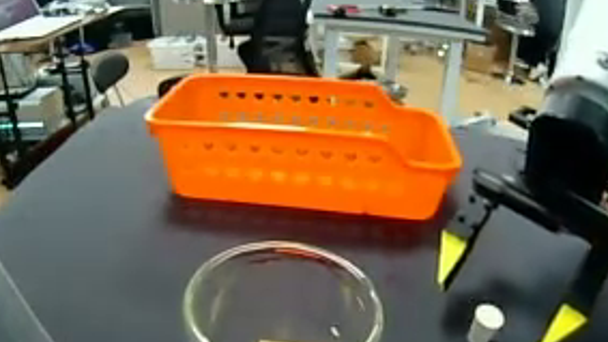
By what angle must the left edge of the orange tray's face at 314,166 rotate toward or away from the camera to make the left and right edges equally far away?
turn it 6° toward the camera

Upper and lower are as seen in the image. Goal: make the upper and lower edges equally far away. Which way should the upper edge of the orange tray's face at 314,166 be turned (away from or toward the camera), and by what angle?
turn it 36° away from the camera

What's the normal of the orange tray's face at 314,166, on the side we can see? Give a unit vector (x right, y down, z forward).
[-0.10, 0.60, -0.80]

